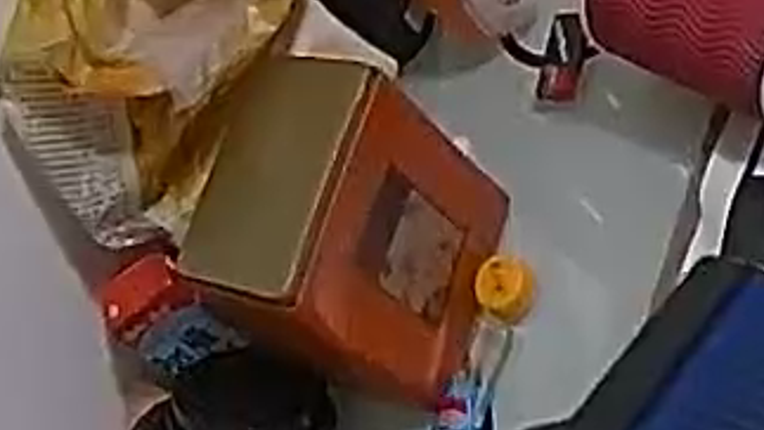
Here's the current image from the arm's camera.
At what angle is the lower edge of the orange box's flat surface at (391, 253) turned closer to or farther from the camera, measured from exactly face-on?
Farther from the camera by 7 degrees.

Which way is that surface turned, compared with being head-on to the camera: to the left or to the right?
To the right.

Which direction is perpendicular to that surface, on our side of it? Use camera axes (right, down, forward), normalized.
x=0.72, y=0.08, z=-0.69

